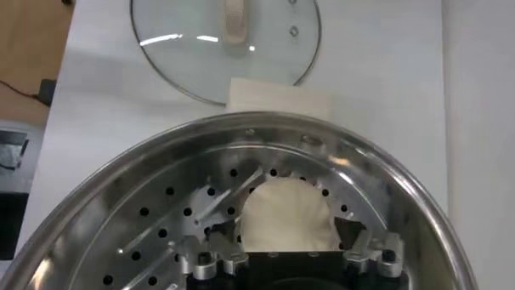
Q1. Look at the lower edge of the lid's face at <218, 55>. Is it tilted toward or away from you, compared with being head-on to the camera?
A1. toward me

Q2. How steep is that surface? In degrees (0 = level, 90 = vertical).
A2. 1 degree

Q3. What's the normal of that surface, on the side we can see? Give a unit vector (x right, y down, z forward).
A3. (0.13, -0.24, -0.96)

